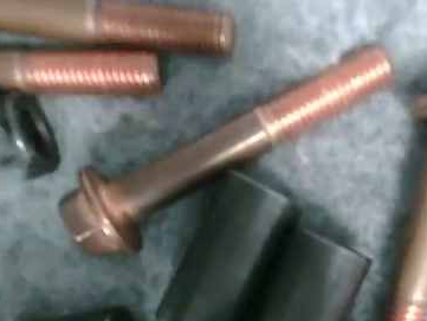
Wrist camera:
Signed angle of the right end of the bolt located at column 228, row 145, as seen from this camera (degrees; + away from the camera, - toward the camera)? -1
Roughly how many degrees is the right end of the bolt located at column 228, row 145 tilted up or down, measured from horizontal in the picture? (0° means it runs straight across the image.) up by 28 degrees
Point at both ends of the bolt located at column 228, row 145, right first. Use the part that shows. column 388, row 59 and column 68, row 231
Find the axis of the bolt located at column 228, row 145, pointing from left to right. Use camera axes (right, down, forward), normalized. (0.88, -0.48, -0.06)
